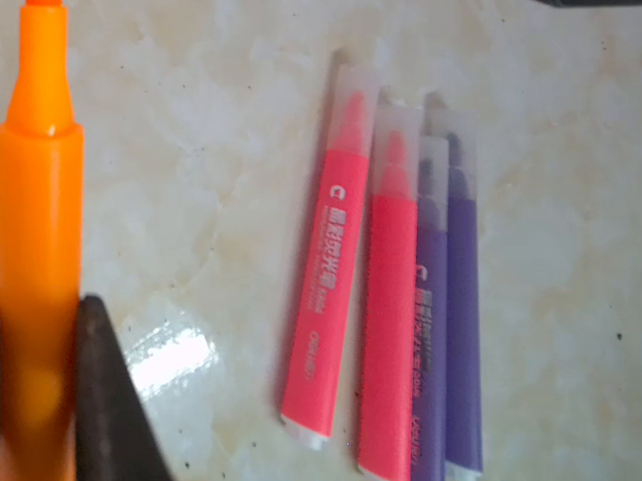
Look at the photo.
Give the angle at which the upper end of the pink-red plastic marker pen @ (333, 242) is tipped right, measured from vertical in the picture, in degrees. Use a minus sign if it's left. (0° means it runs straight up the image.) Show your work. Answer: Ends: upper (357, 66); lower (306, 445)
Result: 8
